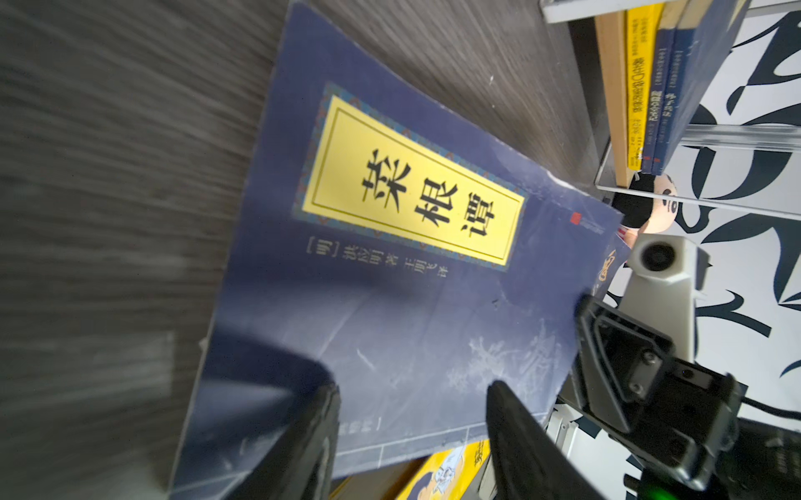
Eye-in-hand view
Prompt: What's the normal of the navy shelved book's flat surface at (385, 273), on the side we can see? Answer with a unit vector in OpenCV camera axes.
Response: (0.47, 0.25, -0.85)

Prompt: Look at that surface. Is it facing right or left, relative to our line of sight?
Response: right

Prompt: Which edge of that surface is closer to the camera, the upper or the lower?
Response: the upper edge

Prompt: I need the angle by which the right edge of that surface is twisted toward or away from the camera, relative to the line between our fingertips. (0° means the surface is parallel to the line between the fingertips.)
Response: away from the camera by 29°

